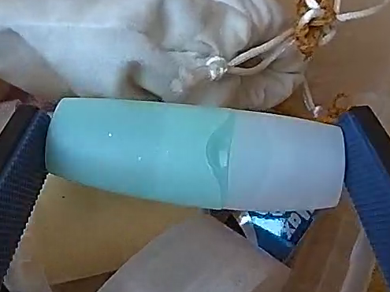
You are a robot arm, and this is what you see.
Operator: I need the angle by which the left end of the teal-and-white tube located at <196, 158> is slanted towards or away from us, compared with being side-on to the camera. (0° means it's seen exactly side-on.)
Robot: Away by 2 degrees
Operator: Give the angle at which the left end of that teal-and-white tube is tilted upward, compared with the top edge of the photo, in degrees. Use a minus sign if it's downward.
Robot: 7
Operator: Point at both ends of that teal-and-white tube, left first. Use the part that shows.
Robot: <47, 135> and <347, 170>
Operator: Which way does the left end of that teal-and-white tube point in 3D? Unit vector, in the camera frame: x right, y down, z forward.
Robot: x=-0.99, y=-0.12, z=0.04
